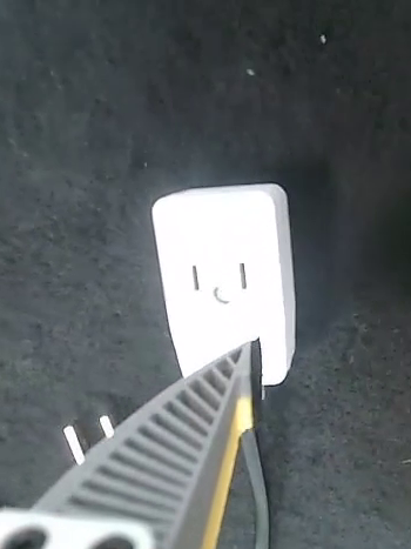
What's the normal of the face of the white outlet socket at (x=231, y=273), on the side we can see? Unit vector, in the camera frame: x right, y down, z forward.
(-0.27, 0.27, -0.93)

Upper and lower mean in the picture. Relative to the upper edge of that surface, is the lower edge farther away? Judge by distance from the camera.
yes

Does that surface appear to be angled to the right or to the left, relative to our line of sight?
left

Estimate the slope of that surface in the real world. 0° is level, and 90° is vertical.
2°

